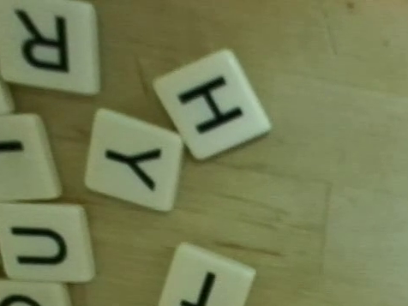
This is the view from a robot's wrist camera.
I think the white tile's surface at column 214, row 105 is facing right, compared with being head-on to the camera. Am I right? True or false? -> false
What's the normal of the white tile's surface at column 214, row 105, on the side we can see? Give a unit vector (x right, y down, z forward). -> x=-0.30, y=0.12, z=-0.94
